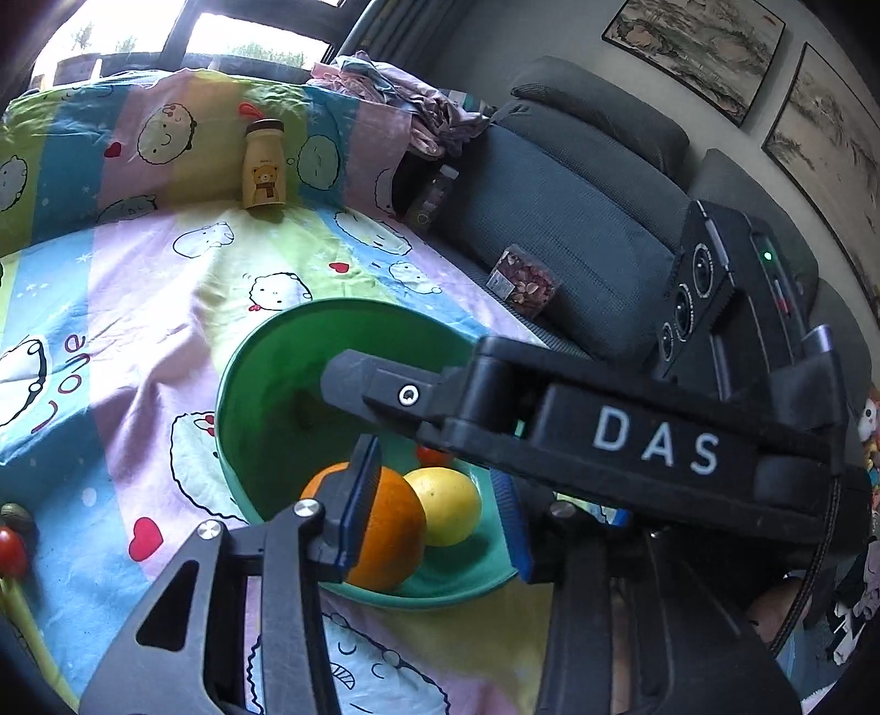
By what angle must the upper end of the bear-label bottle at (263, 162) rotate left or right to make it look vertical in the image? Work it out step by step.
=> Ends: upper (265, 117); lower (264, 207)
Result: 0 degrees.
